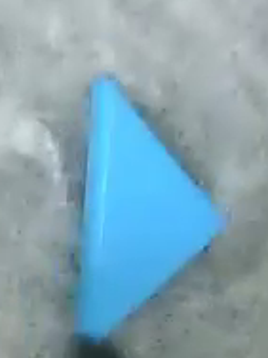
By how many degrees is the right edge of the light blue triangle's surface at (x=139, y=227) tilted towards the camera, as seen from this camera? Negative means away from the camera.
-15

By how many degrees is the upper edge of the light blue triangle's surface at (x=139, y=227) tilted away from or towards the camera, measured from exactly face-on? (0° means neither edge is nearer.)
Towards by 6 degrees.

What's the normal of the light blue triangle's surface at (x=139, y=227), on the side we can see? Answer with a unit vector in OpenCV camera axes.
(0.25, 0.04, -0.97)

